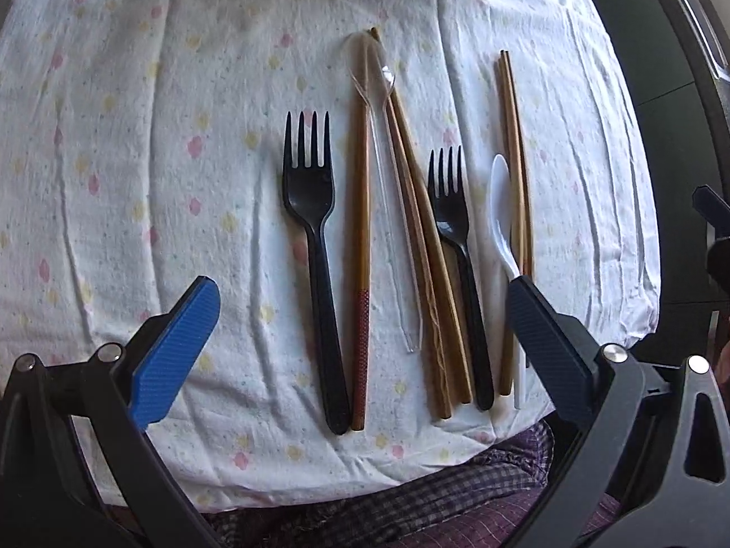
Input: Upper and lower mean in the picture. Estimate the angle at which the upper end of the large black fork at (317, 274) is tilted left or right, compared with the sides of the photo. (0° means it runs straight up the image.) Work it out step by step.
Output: Ends: upper (300, 111); lower (343, 434)
Result: Left by 8°.
